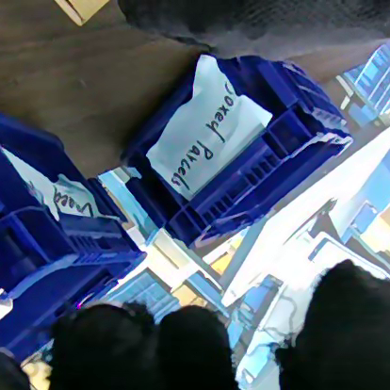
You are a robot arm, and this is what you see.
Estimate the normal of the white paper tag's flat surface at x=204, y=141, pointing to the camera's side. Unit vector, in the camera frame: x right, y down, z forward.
x=-0.36, y=0.25, z=-0.90
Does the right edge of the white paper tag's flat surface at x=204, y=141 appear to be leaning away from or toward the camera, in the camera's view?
Toward.
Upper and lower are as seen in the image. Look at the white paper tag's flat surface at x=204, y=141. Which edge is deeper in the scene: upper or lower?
Lower.
